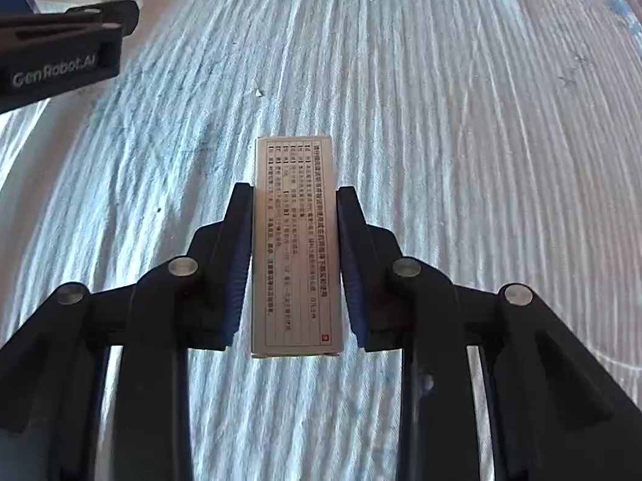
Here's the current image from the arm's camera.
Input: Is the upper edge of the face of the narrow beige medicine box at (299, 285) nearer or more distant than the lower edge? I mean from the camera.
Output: more distant
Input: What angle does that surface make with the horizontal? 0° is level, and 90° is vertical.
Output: 6 degrees
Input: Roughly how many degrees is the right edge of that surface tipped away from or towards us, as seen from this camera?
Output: 1 degree away from us
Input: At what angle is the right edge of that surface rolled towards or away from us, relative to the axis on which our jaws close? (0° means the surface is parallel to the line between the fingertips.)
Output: 1 degree towards us
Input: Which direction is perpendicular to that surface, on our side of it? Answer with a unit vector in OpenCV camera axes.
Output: x=0.06, y=-0.34, z=-0.94
